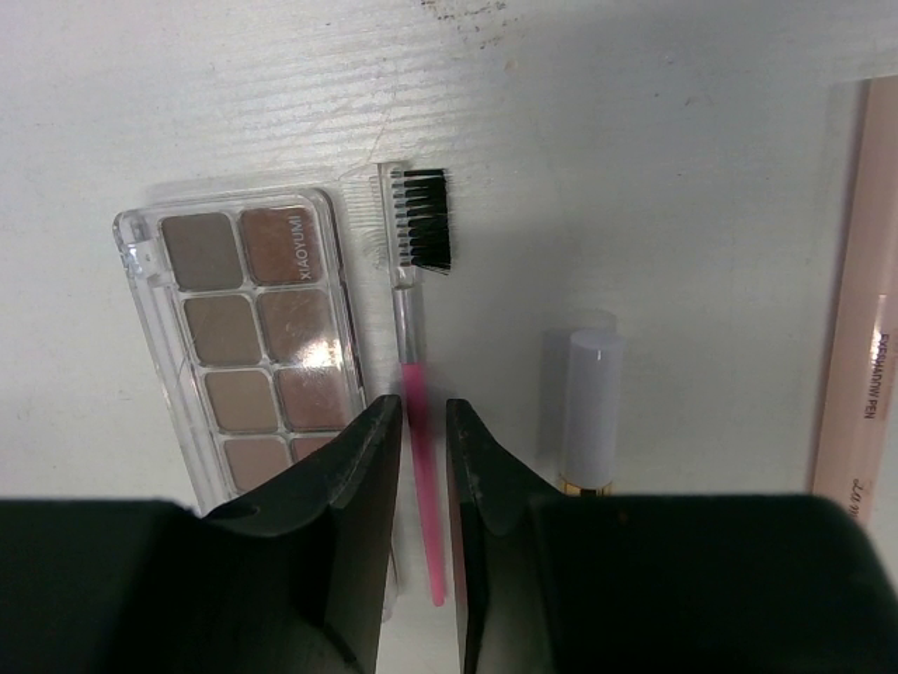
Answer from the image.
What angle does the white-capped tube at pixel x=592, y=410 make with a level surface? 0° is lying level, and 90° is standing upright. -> 1 degree.
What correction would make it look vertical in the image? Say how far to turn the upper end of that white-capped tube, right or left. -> Turn it 5 degrees left.
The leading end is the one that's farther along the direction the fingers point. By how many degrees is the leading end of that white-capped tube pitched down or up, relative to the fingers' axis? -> 60 degrees up.
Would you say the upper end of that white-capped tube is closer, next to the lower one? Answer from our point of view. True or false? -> True.
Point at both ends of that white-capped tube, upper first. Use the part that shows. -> x=598, y=328 and x=585, y=494
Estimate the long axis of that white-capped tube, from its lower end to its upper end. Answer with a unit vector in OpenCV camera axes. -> [-0.02, -0.94, -0.34]
